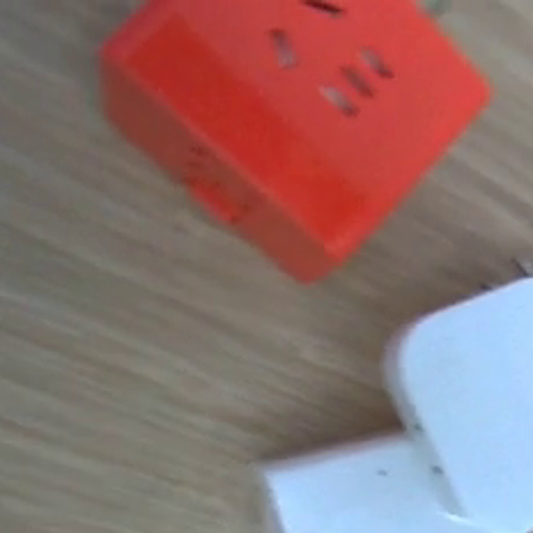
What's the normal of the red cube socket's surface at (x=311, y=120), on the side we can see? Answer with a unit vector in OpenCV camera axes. [0.10, -0.11, -0.99]
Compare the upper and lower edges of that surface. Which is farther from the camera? the upper edge
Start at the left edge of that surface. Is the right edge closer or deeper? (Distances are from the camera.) deeper
